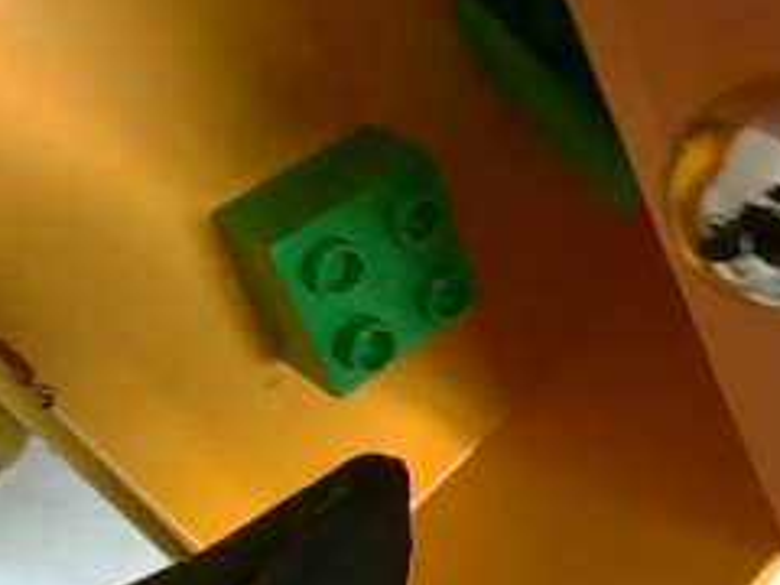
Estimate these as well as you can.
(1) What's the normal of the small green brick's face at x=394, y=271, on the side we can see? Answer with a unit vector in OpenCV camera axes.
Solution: (0.54, 0.26, -0.80)
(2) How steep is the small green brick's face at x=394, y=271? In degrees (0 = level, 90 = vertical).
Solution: 4°
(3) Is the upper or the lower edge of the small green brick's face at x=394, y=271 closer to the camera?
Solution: upper
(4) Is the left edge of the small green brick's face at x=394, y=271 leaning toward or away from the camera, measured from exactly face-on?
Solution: toward
